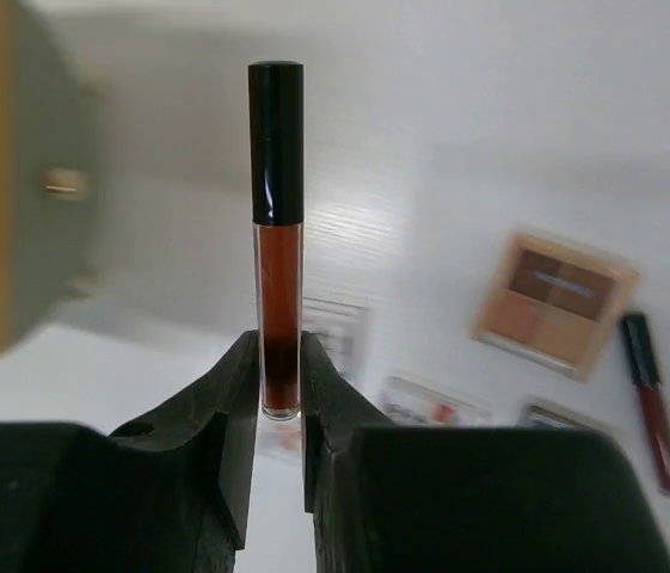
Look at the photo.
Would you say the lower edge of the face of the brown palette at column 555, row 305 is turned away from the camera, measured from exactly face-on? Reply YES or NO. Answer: YES
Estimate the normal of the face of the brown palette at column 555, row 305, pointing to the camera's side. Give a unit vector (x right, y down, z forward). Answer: (-0.25, 0.14, -0.96)
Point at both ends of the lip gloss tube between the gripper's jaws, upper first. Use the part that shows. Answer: column 274, row 61 and column 284, row 419
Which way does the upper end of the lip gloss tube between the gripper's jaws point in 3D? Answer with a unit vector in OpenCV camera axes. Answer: (0.02, -0.91, -0.40)
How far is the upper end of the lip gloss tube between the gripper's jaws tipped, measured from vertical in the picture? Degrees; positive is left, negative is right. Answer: 1
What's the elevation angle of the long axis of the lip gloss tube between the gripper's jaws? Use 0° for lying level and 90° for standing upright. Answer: 15°
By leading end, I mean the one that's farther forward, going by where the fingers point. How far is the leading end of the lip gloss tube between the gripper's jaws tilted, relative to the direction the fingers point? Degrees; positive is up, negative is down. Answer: 64
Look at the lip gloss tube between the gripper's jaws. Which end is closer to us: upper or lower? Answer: Upper
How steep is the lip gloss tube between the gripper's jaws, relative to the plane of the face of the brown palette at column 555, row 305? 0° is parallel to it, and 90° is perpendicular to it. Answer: 15°
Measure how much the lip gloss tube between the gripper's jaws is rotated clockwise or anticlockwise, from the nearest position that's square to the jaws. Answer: Anticlockwise by 1°
